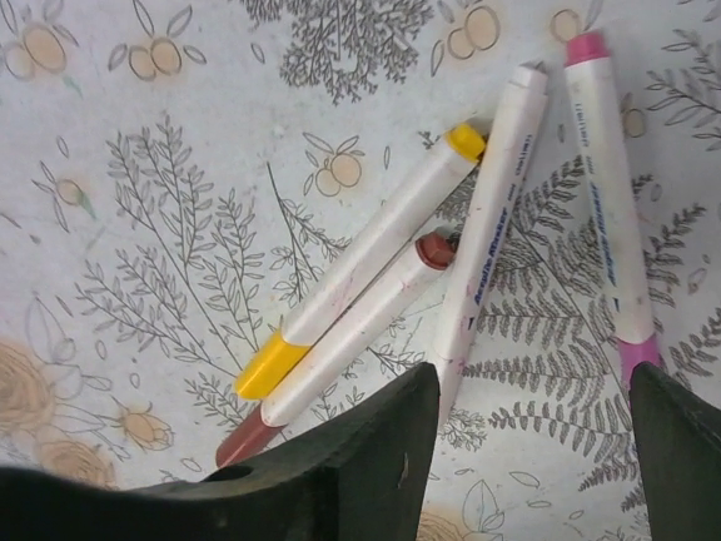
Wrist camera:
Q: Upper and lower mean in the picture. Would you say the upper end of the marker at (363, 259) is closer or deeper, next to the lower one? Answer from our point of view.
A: closer
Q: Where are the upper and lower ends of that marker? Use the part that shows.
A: (474, 130) and (244, 398)
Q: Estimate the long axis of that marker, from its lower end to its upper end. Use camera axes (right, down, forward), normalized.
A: (0.58, -0.70, -0.42)
